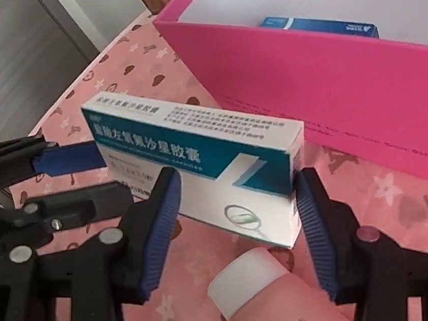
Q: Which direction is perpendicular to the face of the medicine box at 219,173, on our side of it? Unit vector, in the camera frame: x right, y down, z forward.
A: x=-0.46, y=0.60, z=-0.65
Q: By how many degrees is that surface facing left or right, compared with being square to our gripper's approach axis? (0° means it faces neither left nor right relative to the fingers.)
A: left by 25°
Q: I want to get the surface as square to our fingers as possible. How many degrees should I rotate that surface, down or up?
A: turn it up by 15°
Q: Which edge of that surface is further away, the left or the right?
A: left
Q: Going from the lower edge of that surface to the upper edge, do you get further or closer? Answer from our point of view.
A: closer
